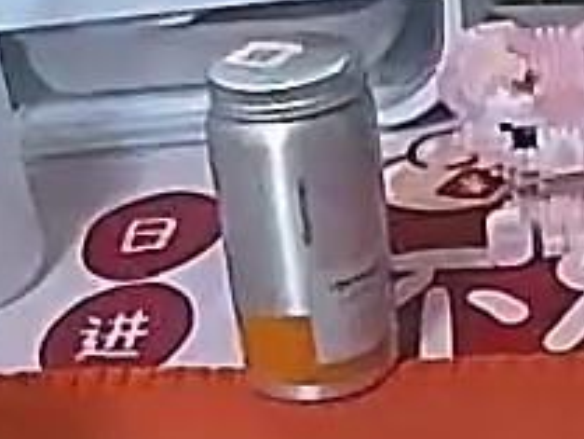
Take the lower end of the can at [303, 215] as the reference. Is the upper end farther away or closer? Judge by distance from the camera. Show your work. Ends: upper [287, 33]; lower [321, 398]
Axis, lower to upper (right, down, forward): (-0.10, -0.92, -0.39)
Result: closer
